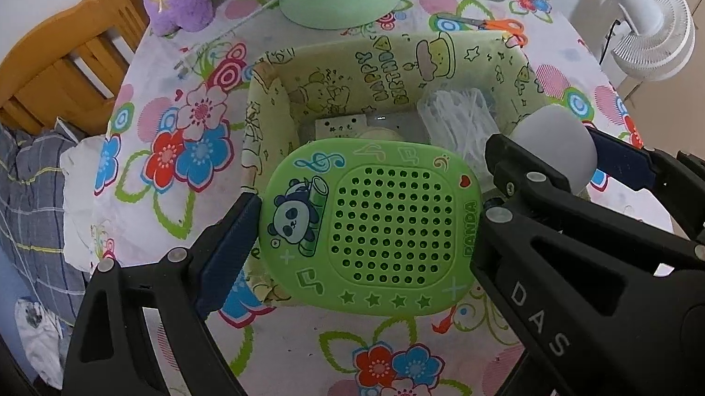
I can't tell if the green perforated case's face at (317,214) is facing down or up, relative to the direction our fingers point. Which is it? up
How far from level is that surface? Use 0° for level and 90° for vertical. 2°
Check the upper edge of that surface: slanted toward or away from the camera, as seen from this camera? away
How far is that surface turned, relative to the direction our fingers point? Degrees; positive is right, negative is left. -2
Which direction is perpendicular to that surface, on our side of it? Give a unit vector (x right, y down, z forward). [-0.07, -0.23, -0.97]
